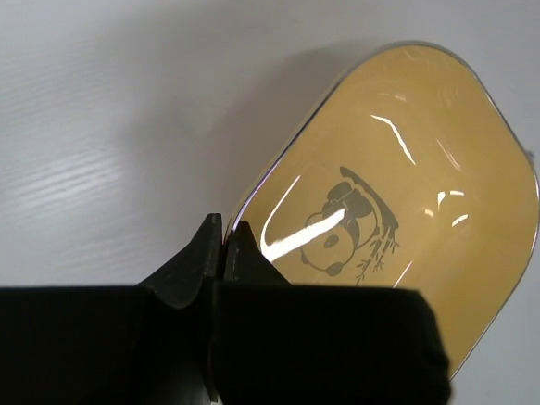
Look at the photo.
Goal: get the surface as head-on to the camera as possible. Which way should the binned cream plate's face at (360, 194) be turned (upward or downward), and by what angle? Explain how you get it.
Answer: Normal (right, down, forward): [0.33, 0.16, -0.93]
Result: Turn it upward by 10 degrees
